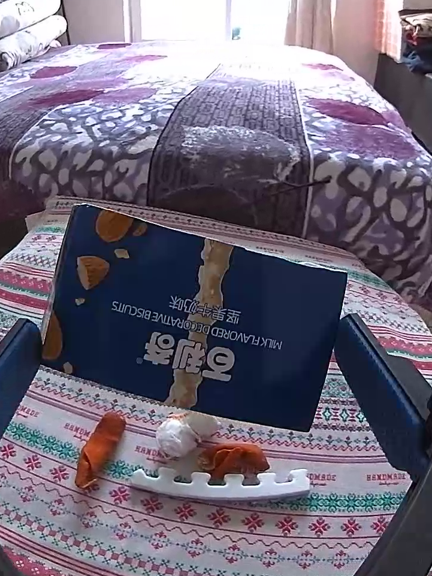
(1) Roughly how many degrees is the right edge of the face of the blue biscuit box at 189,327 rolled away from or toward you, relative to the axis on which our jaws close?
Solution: 2 degrees away from me.
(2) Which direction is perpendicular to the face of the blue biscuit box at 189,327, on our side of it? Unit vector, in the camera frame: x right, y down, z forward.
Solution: [0.13, -0.04, -0.99]
